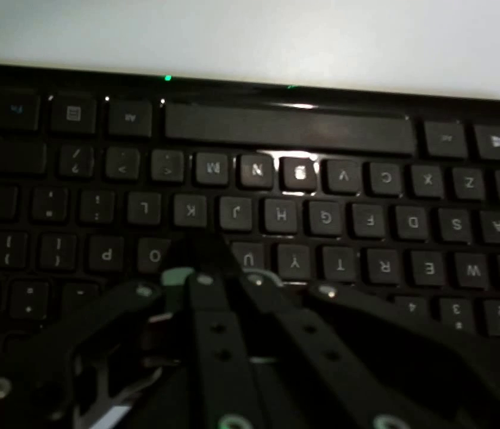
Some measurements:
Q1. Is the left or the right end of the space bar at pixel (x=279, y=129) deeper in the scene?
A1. Right

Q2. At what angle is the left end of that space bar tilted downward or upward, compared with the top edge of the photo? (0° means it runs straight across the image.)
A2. 4° up

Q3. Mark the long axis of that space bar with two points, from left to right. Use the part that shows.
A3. (x=163, y=120) and (x=418, y=139)

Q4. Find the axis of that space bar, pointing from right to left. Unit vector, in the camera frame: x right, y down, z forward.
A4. [-0.94, -0.06, -0.34]

